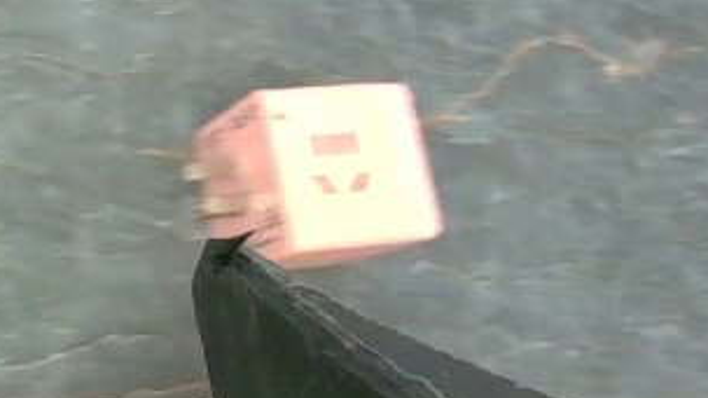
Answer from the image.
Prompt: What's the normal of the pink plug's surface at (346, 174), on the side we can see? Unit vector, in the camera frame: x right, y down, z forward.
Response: (0.51, -0.22, -0.83)

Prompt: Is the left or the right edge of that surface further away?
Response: Right

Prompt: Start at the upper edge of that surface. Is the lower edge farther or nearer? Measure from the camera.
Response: Nearer

